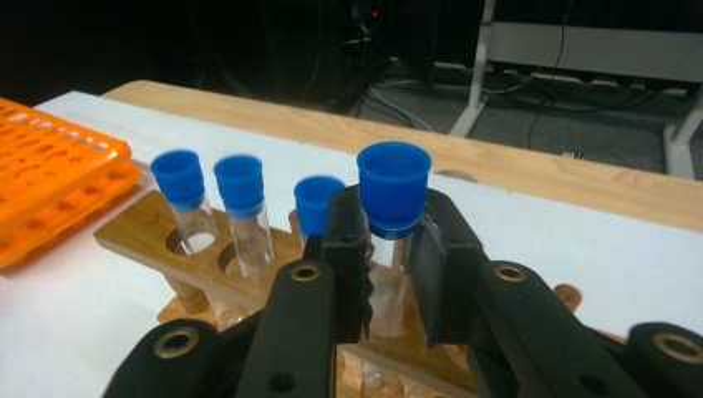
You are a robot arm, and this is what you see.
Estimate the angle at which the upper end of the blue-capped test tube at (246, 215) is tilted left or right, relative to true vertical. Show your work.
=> Ends: upper (233, 155); lower (259, 273)
Axis, lower to upper (right, down, forward): (-0.01, -0.82, -0.58)
Up: (-0.07, -0.76, -0.65)
Result: 5 degrees right
